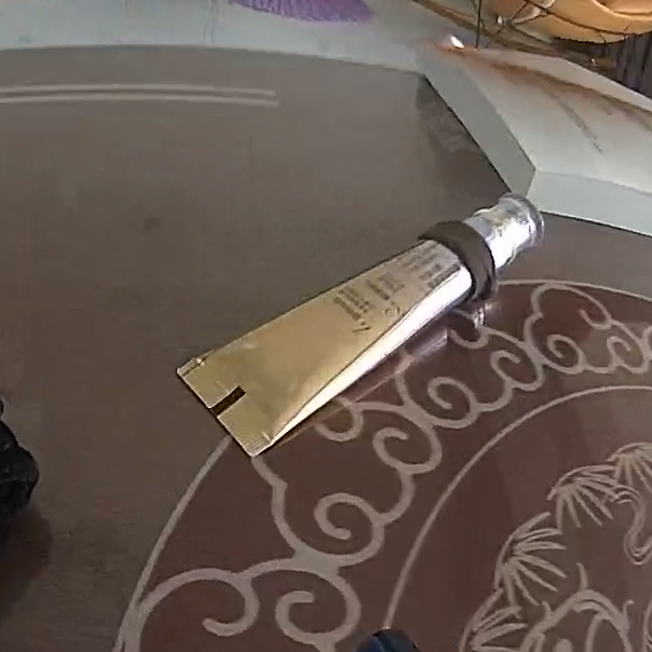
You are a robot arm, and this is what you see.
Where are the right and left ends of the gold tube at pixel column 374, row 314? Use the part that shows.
column 536, row 206 and column 207, row 422

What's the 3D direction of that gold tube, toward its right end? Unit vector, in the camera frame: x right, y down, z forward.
[0.75, -0.48, 0.45]

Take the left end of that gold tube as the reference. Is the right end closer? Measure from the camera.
No

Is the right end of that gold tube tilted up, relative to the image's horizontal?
Yes

